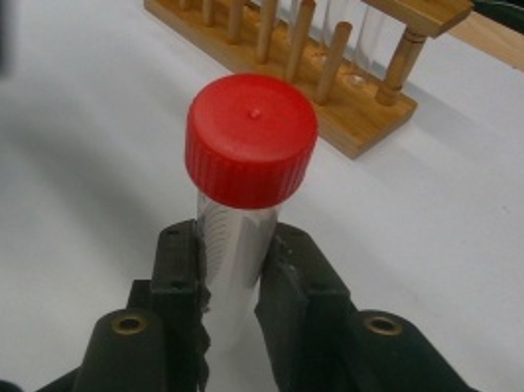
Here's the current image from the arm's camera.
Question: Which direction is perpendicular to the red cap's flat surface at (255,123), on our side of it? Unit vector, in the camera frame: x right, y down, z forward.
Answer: [0.14, -0.51, -0.85]

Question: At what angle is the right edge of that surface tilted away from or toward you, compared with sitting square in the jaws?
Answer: 1° toward

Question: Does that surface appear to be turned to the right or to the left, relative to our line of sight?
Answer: Right

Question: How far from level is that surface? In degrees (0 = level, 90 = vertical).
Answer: 9°

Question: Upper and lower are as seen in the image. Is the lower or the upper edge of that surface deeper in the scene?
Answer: Upper

